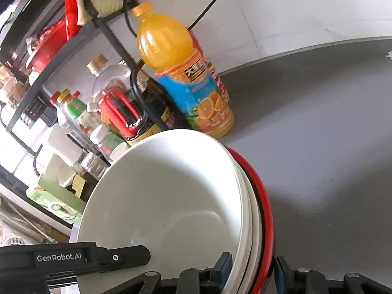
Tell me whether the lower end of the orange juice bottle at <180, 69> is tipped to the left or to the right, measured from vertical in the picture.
Right

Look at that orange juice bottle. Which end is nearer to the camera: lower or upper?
Upper

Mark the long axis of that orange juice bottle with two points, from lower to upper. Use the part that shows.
<221, 136> and <140, 4>

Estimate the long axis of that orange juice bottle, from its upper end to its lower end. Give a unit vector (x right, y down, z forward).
x=0.51, y=0.69, z=0.52

